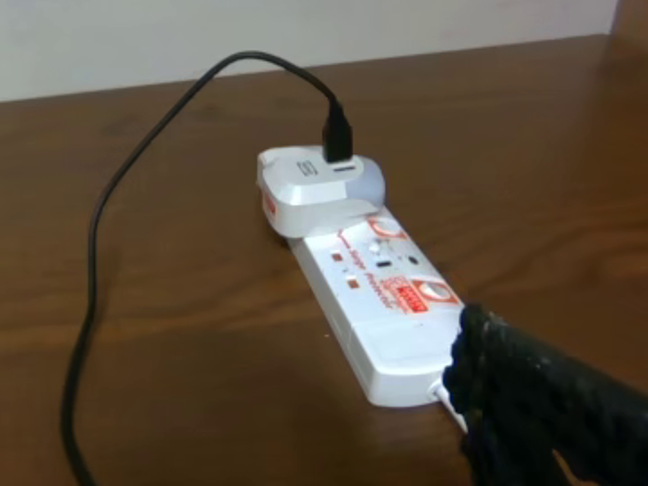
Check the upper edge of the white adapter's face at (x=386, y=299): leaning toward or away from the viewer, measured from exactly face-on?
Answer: Away.
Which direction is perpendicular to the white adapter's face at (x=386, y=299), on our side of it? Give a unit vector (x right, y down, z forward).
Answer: x=0.05, y=-0.77, z=-0.64
